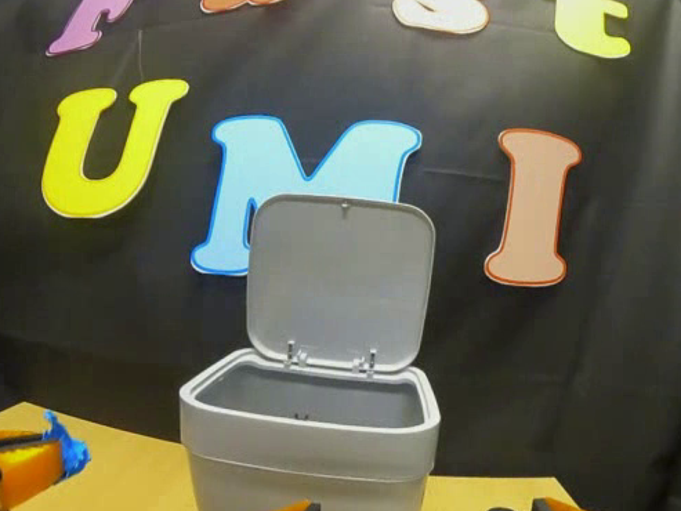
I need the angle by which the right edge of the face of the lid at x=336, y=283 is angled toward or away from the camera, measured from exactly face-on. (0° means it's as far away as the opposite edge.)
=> 6° toward the camera
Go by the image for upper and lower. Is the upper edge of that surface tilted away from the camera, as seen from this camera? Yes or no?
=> No
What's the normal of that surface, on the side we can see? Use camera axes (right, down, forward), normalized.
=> x=-0.09, y=0.13, z=-0.99
